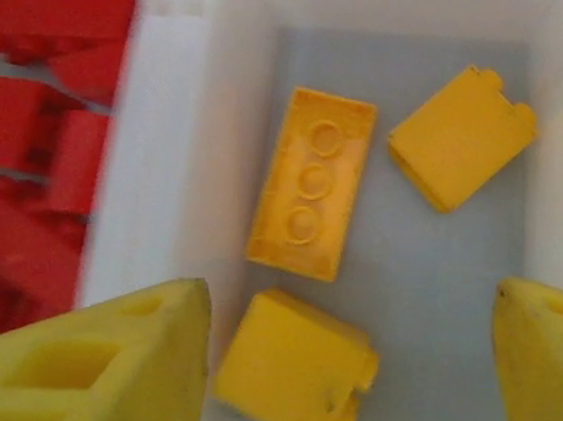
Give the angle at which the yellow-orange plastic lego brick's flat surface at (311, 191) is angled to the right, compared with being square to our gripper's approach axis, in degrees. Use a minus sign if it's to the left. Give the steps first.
Normal (right, down, forward): (-0.24, -0.10, -0.97)
Fingers: (0.10, -0.61, 0.79)
Result: -10
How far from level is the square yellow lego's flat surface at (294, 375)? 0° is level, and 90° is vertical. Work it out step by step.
Normal (right, down, forward): (-0.15, -0.04, -0.99)
Up: (-0.19, -0.09, -0.98)
Result: 4°
